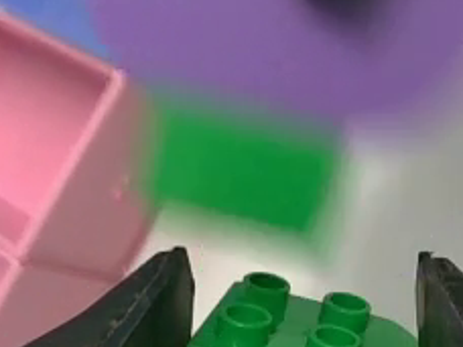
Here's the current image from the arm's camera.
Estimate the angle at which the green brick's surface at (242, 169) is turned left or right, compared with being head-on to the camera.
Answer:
12° left
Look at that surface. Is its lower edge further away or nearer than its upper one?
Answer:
further away
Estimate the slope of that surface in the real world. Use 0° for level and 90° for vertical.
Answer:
24°
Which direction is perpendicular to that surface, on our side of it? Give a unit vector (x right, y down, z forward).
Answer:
(-0.22, 0.15, -0.96)
